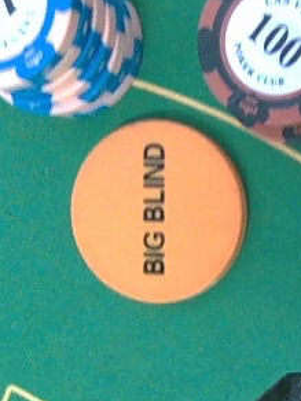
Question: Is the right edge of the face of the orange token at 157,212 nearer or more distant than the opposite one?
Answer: nearer

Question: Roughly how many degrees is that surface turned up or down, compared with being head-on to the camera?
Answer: down by 2 degrees

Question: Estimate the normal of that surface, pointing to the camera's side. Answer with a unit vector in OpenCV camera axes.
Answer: [-0.56, 0.02, -0.83]

